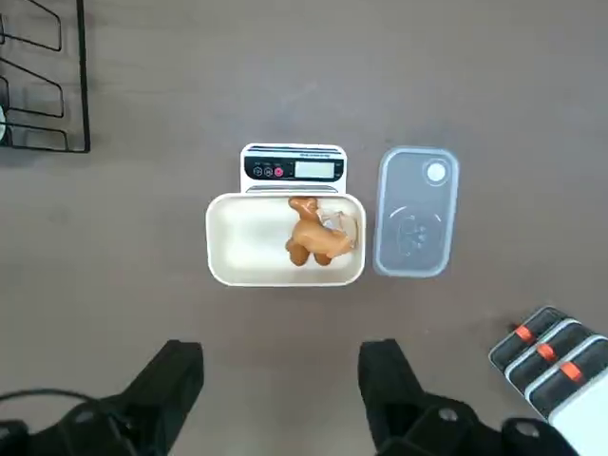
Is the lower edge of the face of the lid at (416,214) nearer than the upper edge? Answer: no
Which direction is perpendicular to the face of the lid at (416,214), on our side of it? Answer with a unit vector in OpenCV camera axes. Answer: [-0.01, 0.18, -0.98]
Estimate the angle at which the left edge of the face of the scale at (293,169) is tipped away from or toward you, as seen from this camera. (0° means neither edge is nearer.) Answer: away by 1°
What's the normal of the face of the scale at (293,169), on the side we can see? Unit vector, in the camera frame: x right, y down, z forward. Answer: [0.01, 0.16, -0.99]
